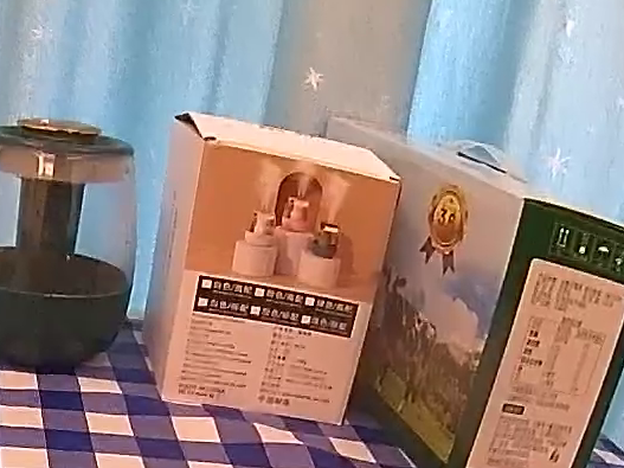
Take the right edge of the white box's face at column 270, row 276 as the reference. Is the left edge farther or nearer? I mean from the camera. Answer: nearer
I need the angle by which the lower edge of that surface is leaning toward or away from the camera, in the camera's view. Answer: away by 16 deg
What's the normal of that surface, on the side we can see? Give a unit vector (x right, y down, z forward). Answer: x=0.25, y=0.22, z=-0.94
